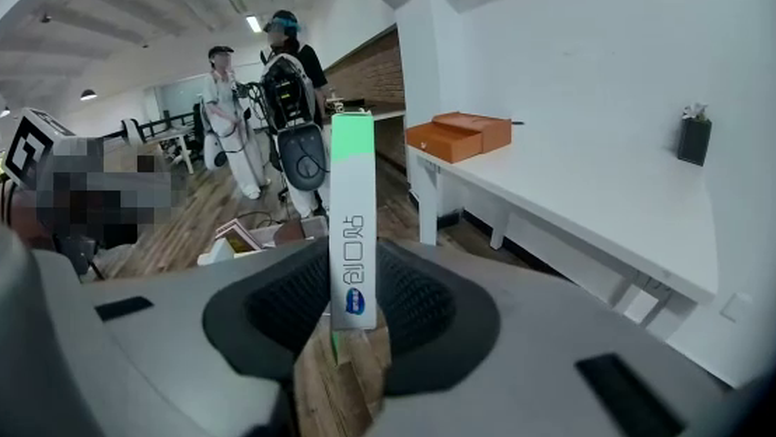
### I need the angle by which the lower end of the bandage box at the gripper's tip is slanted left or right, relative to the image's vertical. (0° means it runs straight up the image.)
0 deg

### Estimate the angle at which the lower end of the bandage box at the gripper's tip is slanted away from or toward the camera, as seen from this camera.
5 deg away

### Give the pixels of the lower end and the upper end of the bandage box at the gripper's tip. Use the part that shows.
(354,330) and (354,112)

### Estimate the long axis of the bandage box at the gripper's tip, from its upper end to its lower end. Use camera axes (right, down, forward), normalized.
(0.02, 1.00, 0.08)

